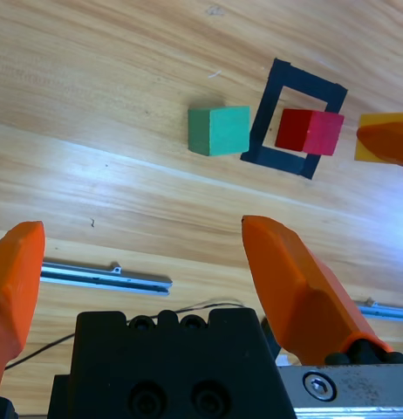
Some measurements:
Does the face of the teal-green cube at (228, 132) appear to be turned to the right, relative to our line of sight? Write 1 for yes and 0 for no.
1
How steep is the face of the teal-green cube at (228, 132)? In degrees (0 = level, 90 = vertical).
0°
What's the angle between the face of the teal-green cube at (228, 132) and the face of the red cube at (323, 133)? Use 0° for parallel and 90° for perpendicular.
1°
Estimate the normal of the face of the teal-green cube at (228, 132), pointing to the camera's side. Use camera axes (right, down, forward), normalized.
[0.47, 0.29, -0.83]
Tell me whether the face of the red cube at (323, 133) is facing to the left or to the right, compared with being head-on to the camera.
right
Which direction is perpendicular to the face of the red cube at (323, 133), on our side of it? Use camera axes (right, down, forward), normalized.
[0.46, 0.31, -0.83]
